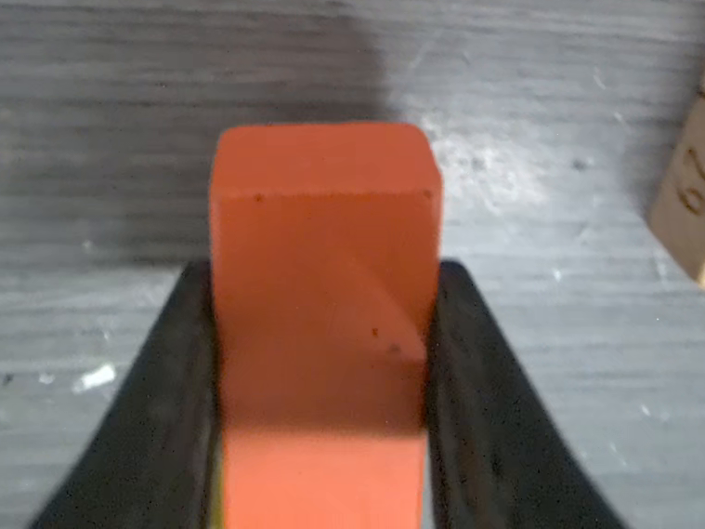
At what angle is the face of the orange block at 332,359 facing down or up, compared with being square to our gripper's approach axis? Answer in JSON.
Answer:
{"direction": "up", "degrees": 14}
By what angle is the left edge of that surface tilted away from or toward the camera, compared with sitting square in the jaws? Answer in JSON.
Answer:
{"direction": "toward", "degrees": 1}
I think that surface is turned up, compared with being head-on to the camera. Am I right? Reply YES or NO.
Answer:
NO
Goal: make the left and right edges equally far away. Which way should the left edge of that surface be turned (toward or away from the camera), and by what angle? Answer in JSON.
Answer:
{"turn": "away", "degrees": 4}
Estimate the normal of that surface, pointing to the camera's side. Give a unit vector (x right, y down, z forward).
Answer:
x=0.08, y=0.62, z=-0.78
